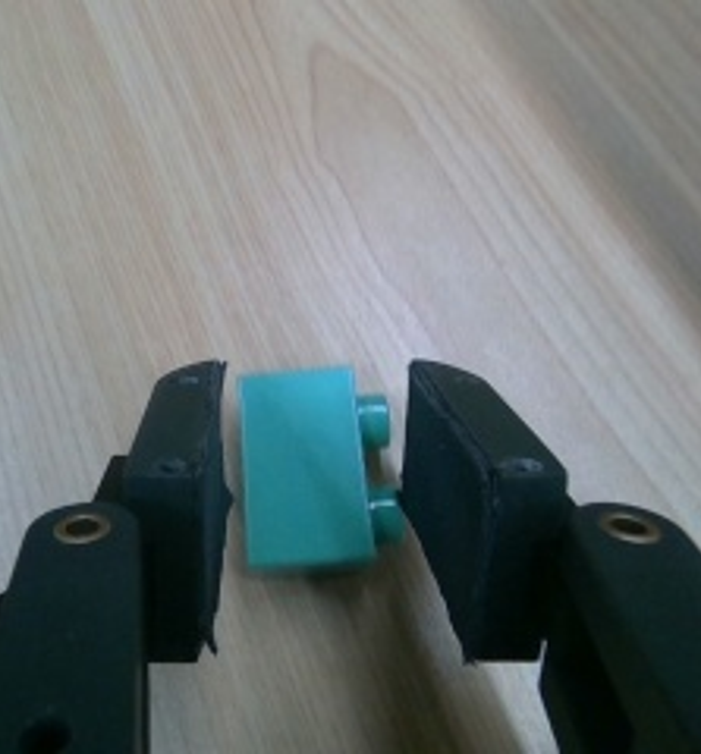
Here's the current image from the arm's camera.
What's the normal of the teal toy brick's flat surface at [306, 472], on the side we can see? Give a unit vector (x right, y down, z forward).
[0.01, -0.29, -0.96]
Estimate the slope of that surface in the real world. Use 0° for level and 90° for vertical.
6°
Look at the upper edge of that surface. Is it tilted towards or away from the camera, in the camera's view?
Away from the camera
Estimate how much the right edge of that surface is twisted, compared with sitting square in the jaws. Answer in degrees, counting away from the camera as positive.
-7
